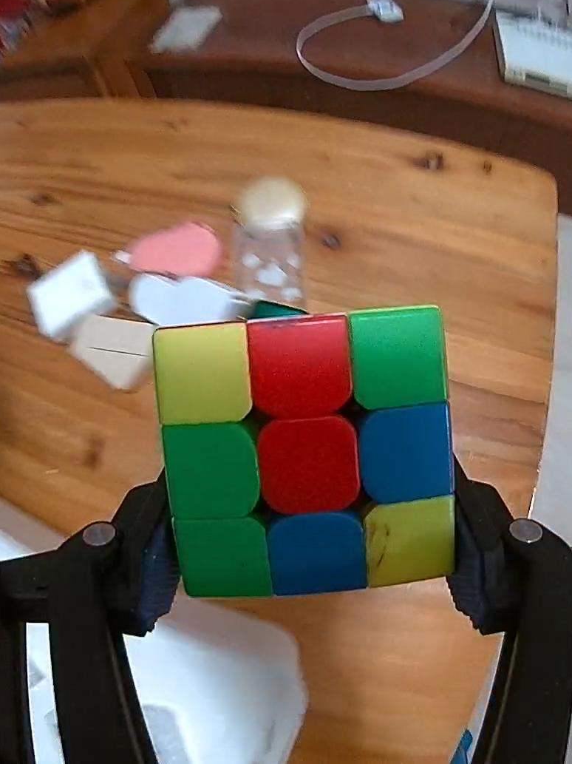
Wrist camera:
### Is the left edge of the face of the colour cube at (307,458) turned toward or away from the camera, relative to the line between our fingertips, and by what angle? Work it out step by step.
Normal (right, down, forward): x=-0.03, y=0.02, z=-1.00
Line between the fingertips: x=1.00, y=0.01, z=-0.06
Result: toward the camera by 2 degrees

